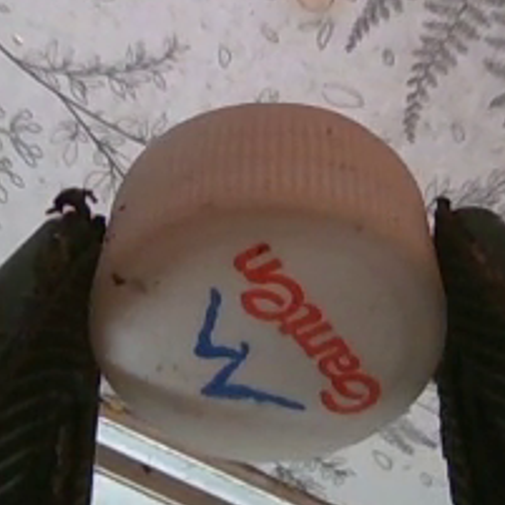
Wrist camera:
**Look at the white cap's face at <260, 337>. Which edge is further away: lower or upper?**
lower

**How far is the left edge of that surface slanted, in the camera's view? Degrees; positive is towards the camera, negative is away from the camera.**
1

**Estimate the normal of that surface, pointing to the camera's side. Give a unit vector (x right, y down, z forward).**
(0.00, 0.61, -0.80)

